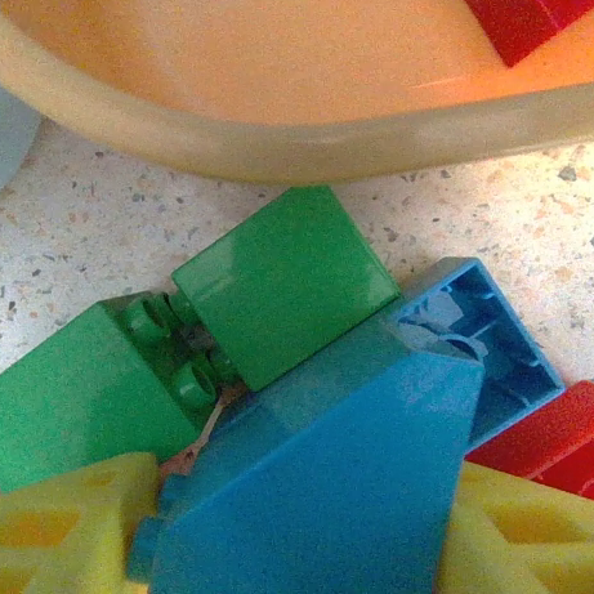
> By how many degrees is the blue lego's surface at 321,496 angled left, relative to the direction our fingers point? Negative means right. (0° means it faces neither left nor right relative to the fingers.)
2
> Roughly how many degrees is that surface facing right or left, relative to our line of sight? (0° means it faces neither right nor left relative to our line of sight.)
4° right.
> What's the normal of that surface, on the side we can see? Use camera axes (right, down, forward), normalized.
x=0.02, y=-0.03, z=-1.00
